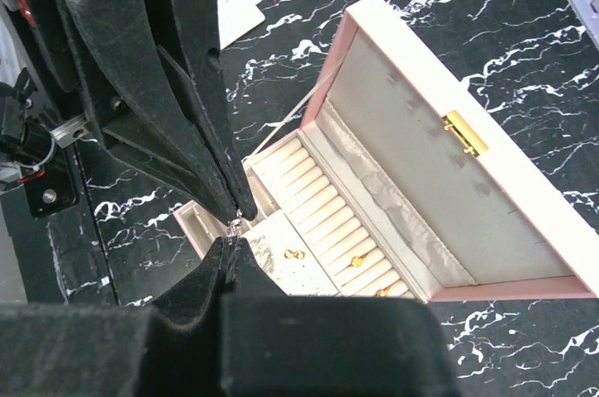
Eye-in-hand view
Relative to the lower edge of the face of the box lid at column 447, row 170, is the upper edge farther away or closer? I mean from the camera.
Closer.

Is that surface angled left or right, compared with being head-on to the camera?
Left.

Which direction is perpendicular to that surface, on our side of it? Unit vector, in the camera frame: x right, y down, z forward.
[-0.80, 0.55, -0.25]

